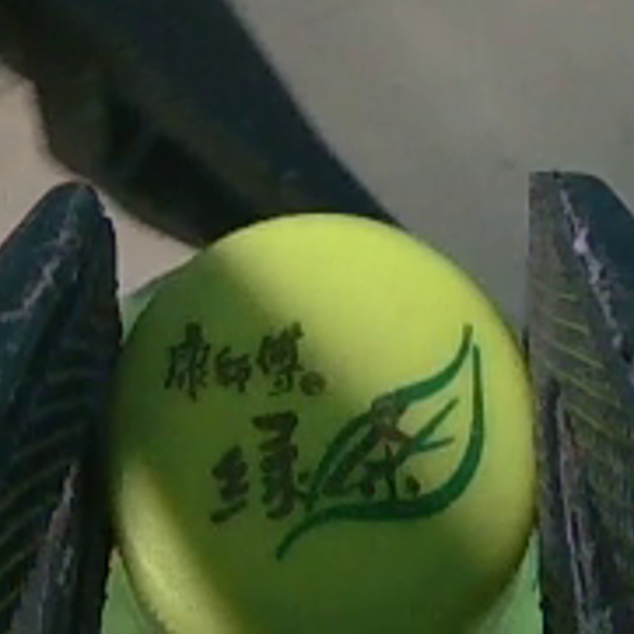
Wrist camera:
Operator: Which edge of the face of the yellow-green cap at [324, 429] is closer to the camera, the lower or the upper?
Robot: the lower edge
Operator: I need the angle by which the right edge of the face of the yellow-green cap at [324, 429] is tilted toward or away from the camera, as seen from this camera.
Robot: away from the camera by 3°
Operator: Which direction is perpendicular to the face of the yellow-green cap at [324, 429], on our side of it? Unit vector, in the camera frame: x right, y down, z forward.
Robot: (0.04, -0.26, -0.96)
